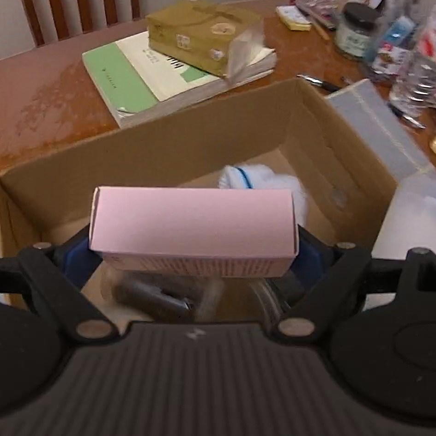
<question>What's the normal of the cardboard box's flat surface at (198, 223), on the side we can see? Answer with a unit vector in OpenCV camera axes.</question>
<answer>(0.00, -0.31, -0.95)</answer>
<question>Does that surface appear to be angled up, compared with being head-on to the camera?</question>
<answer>Yep</answer>
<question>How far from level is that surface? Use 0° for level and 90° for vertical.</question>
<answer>10 degrees</answer>
